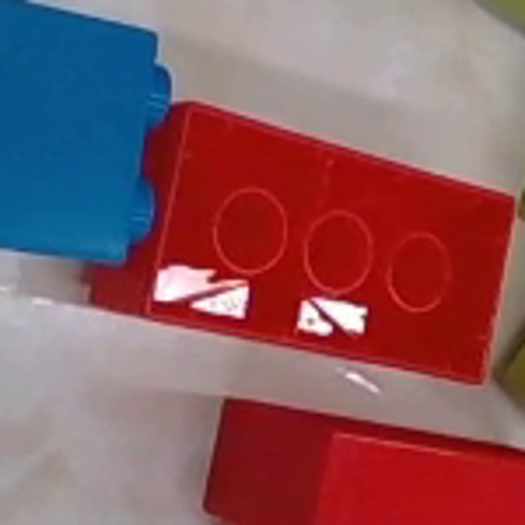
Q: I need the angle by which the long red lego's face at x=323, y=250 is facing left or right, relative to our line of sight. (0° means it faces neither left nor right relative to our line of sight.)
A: right by 34°
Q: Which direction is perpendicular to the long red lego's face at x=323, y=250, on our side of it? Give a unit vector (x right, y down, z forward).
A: [0.52, 0.15, -0.84]
